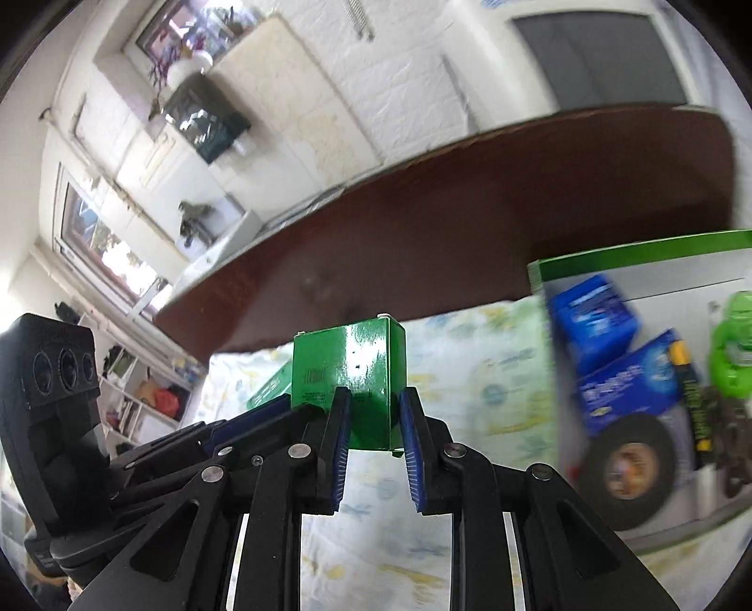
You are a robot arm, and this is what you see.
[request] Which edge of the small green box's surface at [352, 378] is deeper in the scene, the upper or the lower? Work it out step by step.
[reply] Normal (right, down, forward): (-0.45, -0.36, -0.82)
Result: upper
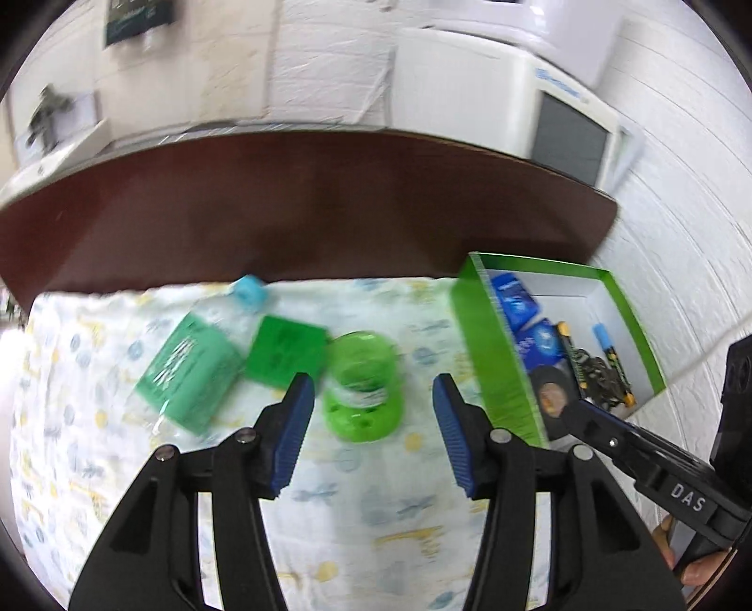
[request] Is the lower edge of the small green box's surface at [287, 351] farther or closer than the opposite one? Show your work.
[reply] Normal (right, down, forward): (0.20, -0.56, -0.80)
Result: closer
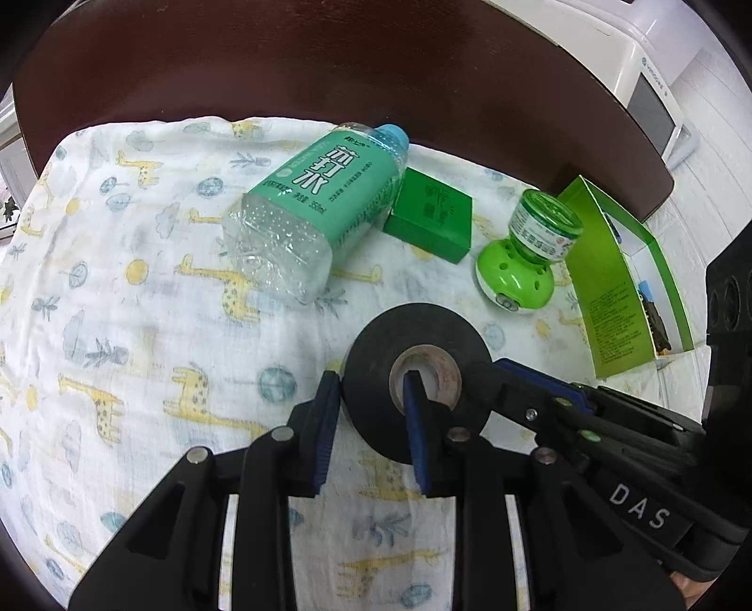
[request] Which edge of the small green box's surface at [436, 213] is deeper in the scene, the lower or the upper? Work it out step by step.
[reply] Normal (right, down, forward): (0.30, -0.38, -0.87)
Result: upper
